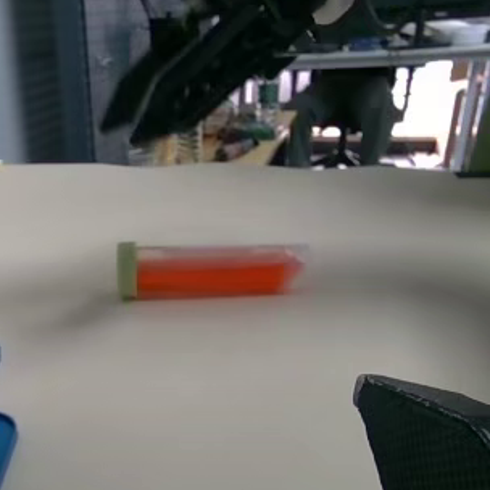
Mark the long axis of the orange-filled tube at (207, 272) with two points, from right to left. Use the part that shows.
(302, 270) and (118, 274)
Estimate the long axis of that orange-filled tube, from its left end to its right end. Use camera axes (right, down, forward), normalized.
[0.98, -0.01, 0.18]
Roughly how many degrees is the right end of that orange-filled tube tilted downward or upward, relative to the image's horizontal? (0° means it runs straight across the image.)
1° up
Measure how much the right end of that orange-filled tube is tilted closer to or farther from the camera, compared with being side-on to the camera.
7° farther
